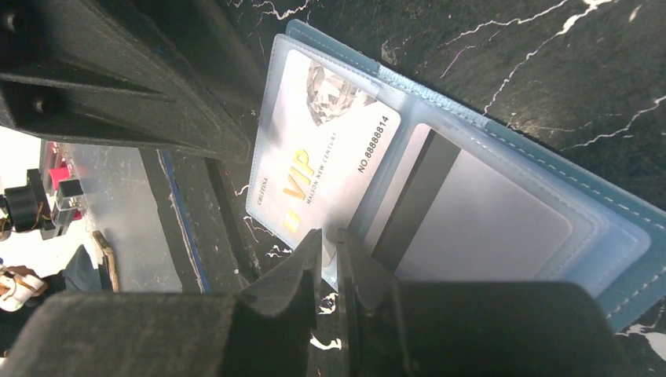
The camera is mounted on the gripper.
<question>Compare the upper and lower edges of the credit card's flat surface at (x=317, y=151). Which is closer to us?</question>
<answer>The upper edge.</answer>
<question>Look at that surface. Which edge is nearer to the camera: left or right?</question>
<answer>The right edge.</answer>
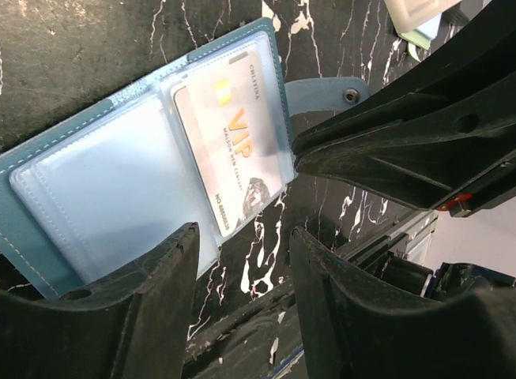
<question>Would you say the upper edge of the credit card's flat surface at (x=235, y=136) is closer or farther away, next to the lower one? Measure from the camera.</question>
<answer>Closer.</answer>
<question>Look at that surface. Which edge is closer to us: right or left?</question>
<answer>The left edge.</answer>
